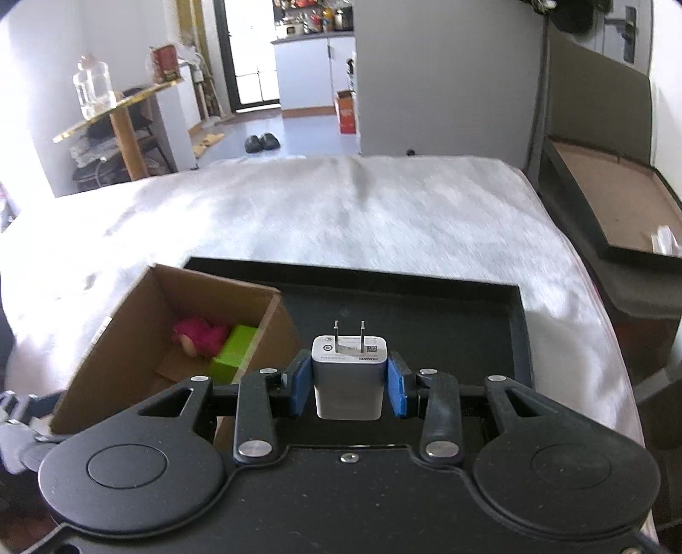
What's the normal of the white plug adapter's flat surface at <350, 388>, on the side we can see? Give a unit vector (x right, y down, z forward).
(-0.05, 0.34, -0.94)
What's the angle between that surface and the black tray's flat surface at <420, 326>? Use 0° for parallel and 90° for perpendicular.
64 degrees
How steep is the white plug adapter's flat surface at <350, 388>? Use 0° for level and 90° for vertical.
68 degrees
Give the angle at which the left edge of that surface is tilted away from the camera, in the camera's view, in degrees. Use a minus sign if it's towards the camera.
1
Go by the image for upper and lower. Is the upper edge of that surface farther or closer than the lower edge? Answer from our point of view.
Closer
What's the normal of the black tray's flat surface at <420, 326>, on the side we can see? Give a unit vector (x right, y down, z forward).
(-0.09, -0.69, -0.72)
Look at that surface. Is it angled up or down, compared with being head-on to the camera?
Up
